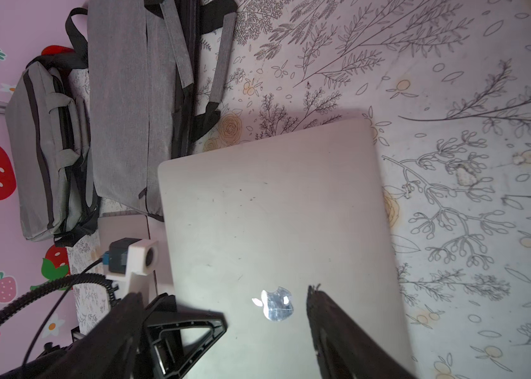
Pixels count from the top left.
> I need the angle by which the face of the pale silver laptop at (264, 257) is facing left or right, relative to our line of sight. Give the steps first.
Normal (right, down, forward): [-0.02, -0.03, -1.00]
Result: 2 deg left
